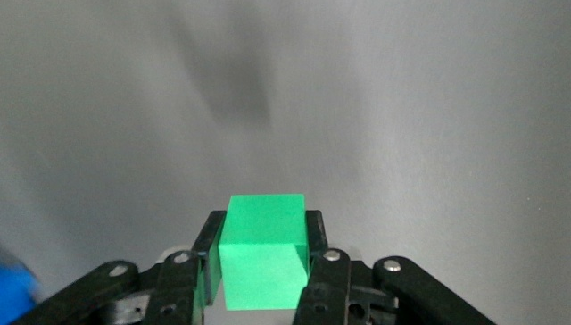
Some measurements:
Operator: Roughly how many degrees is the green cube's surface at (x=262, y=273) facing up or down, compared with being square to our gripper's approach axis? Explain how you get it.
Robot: Normal (right, down, forward): x=0.00, y=0.41, z=-0.91
Fingers: x=0.01, y=-0.22, z=0.97
Result: 11 degrees down.
